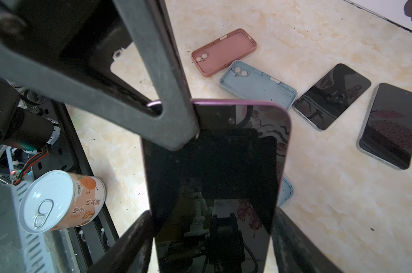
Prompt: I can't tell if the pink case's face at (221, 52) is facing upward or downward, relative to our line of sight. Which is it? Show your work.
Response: Normal (right, down, forward): [-0.12, -0.35, -0.93]
Result: upward

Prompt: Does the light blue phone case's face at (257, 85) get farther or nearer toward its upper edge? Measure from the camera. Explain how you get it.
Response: Normal (right, down, forward): [-0.13, -0.35, -0.93]
Result: farther

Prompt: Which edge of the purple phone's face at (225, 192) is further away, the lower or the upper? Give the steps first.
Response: Normal (right, down, forward): [-0.03, 0.29, -0.96]
Result: the lower edge

